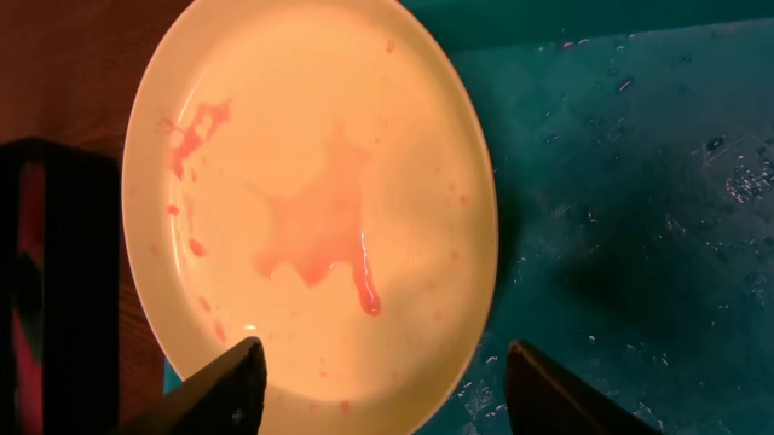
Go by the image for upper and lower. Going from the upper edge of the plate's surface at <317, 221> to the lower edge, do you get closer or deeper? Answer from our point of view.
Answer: Deeper
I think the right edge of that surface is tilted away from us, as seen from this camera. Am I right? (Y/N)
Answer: N
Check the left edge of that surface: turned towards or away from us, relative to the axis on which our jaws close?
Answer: Away
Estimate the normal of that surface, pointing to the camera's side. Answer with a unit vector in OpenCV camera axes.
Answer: [-0.47, 0.11, -0.87]
